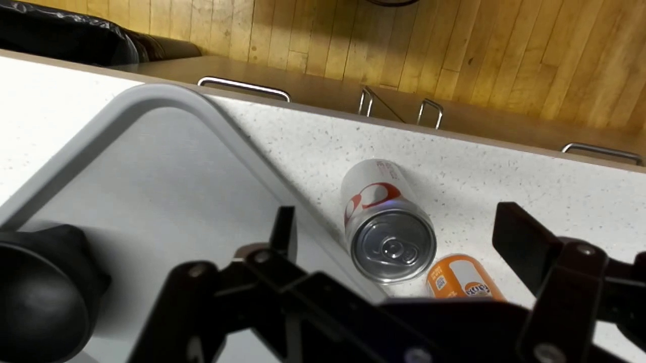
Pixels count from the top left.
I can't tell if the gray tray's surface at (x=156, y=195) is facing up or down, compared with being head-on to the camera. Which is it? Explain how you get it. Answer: Normal (right, down, forward): [0.01, 0.35, -0.94]
Result: Down
